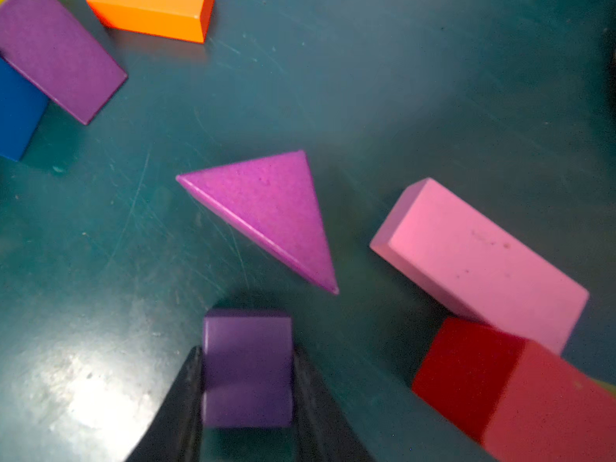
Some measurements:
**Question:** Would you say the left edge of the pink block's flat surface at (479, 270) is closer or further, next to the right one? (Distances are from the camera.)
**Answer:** closer

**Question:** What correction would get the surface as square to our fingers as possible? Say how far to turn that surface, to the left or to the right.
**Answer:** turn it to the right by 4°

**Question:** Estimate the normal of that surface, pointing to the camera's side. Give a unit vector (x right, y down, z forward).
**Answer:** [0.18, -0.10, -0.98]

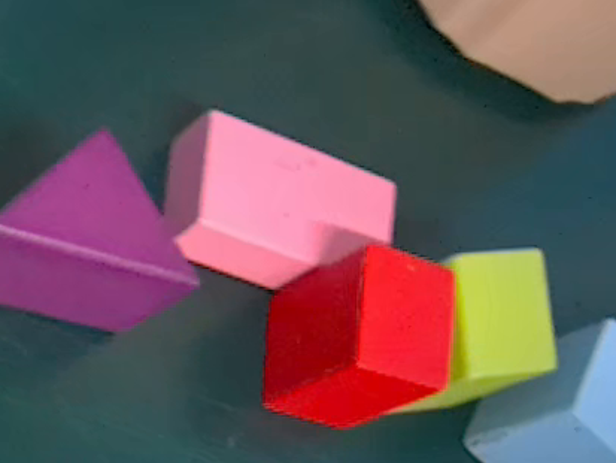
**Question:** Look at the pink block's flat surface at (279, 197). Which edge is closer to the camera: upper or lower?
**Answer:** the lower edge

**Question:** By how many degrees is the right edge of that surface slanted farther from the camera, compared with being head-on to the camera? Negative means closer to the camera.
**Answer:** 45

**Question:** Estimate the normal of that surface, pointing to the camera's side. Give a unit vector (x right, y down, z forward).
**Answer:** [0.68, -0.33, -0.66]

